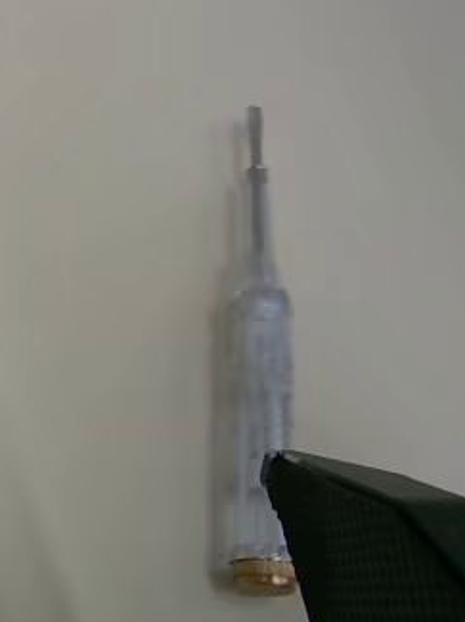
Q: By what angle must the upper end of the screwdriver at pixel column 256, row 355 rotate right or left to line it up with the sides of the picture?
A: turn it left by 2 deg
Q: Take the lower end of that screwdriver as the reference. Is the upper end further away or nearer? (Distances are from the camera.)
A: further away
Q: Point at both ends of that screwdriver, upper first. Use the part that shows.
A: column 264, row 106 and column 246, row 593
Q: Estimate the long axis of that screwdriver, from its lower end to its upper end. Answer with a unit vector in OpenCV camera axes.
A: (0.02, -0.87, 0.50)
